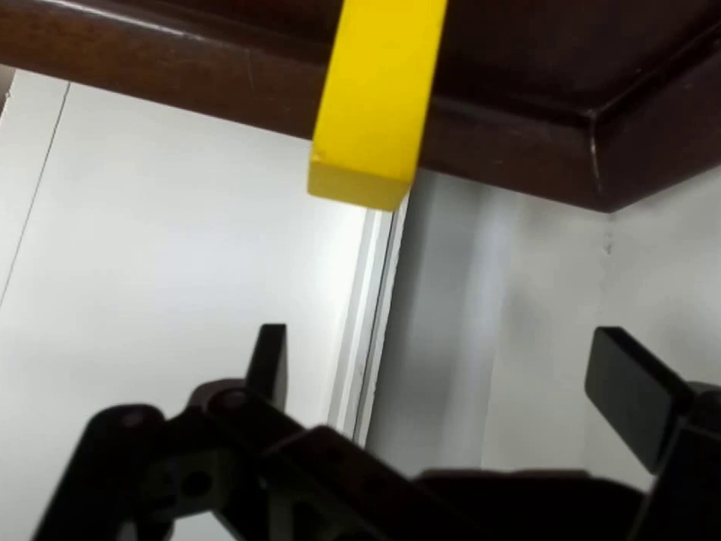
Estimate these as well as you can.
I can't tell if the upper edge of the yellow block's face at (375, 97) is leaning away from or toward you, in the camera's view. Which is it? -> Away
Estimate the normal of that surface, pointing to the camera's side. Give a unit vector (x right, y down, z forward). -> (0.10, -0.19, -0.98)
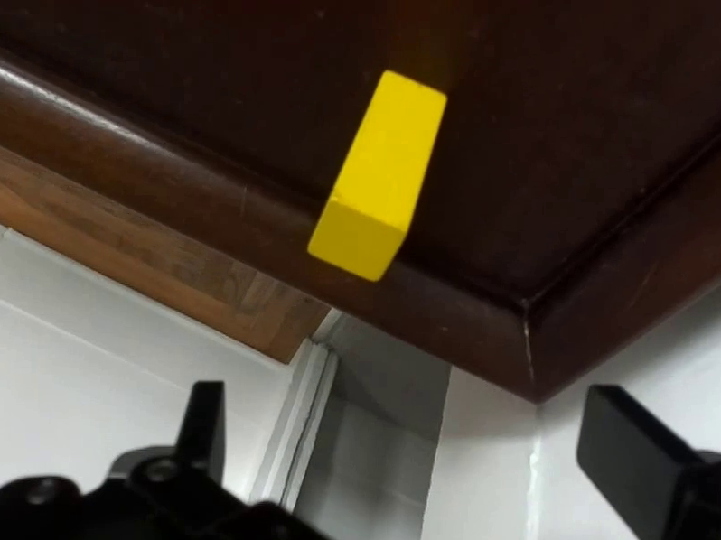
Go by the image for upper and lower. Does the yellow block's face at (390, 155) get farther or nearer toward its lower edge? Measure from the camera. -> Nearer
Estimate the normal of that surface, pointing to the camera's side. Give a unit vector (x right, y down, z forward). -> (0.33, -0.62, -0.71)
